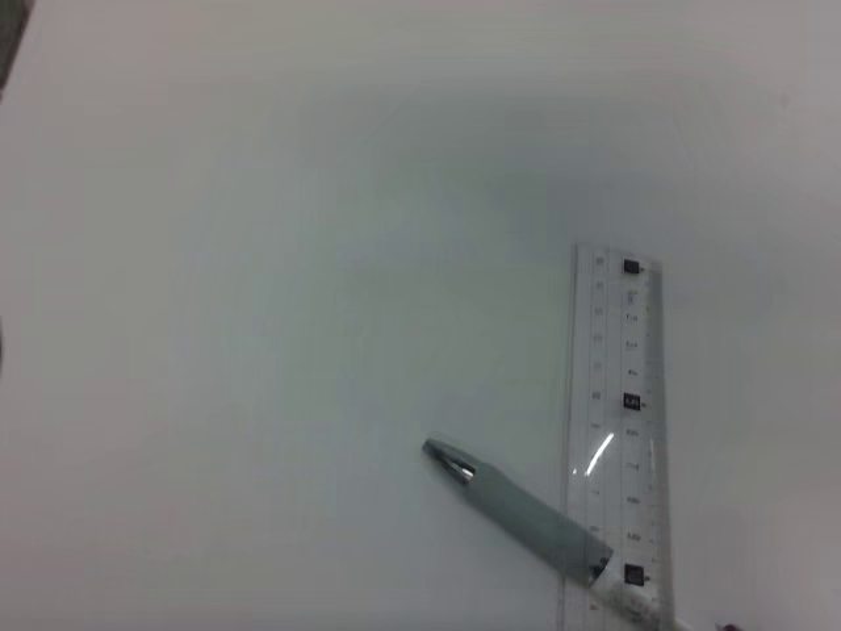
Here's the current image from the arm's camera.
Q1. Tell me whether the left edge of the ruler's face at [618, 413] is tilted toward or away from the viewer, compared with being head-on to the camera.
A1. Toward the viewer

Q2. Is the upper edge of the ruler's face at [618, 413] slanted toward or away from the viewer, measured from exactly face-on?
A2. Away from the viewer

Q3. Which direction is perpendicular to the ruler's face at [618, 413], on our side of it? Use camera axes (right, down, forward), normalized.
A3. [0.09, -0.47, -0.88]

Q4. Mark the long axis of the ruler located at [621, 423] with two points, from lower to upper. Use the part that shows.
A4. [631, 618] and [612, 242]

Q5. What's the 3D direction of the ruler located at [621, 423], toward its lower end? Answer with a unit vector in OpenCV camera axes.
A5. [-0.08, 0.87, -0.48]

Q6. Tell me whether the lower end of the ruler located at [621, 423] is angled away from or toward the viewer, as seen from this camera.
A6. Toward the viewer

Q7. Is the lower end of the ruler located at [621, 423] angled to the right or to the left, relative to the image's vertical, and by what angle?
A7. 3° to the right

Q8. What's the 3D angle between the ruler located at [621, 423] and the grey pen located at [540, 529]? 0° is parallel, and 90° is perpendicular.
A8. 57°

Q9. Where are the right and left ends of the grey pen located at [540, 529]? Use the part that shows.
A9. [667, 628] and [426, 441]

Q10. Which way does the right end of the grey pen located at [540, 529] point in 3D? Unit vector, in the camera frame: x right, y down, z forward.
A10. [0.79, 0.58, -0.20]

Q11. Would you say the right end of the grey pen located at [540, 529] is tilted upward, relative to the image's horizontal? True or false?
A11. False

